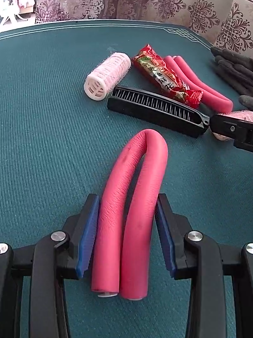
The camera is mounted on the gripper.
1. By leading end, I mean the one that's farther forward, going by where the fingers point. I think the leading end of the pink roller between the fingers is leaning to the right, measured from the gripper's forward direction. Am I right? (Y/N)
Y
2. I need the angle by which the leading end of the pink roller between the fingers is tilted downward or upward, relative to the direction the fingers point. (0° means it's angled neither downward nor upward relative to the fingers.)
37° upward
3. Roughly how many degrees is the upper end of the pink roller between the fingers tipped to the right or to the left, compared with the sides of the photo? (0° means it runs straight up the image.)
11° to the right
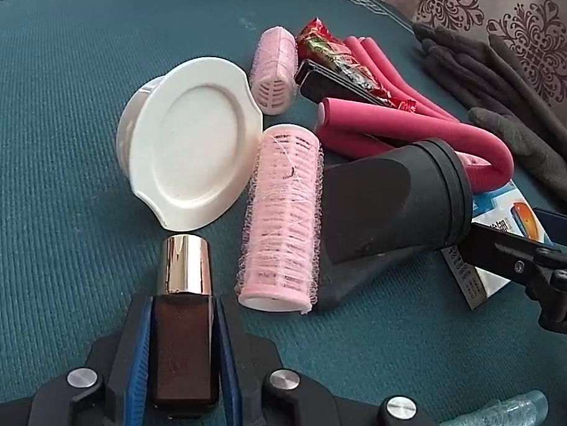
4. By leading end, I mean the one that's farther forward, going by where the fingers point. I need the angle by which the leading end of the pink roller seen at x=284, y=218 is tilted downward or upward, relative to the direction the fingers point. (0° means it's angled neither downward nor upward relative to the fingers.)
50° upward
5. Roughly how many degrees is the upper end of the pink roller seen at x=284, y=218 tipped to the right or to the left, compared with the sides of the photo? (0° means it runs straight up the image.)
5° to the right
